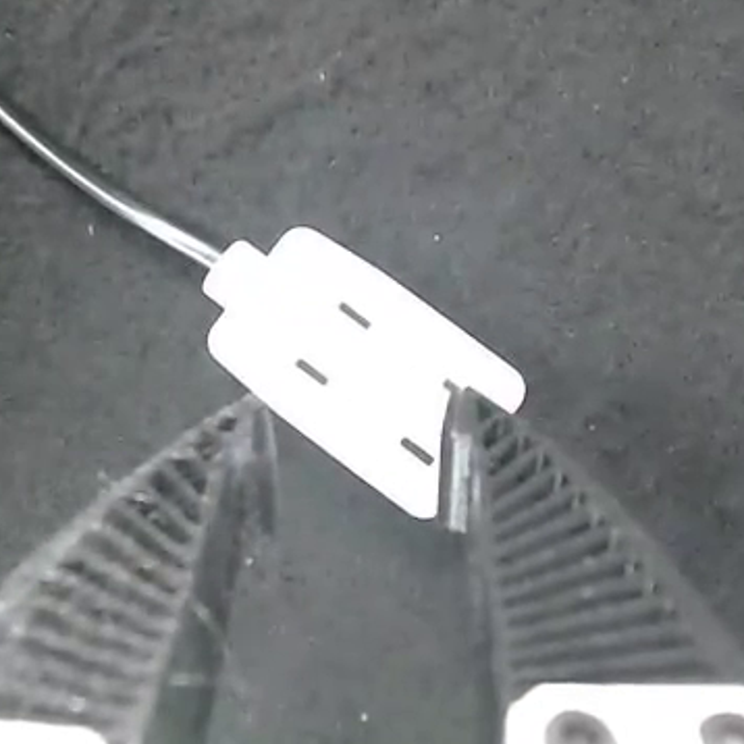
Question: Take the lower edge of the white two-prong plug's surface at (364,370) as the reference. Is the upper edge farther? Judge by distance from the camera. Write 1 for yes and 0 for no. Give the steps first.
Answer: Normal (right, down, forward): (0.02, -0.15, -0.99)
Result: 1

